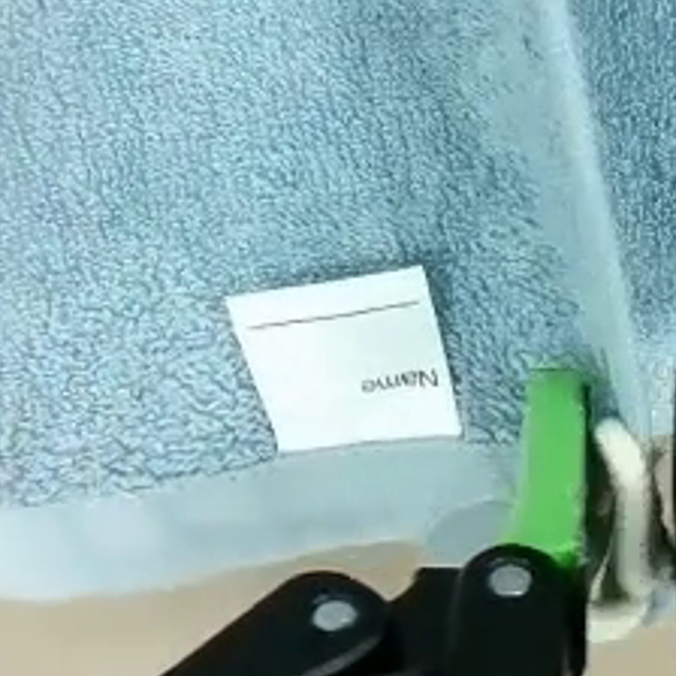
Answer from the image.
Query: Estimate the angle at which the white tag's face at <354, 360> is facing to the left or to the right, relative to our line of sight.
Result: 4 deg to the left
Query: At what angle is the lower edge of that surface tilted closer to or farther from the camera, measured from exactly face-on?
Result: 27 deg farther from the camera
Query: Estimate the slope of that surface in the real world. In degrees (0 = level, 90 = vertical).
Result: 1 deg
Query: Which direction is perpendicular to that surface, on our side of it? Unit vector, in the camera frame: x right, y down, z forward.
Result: [-0.07, 0.44, -0.90]
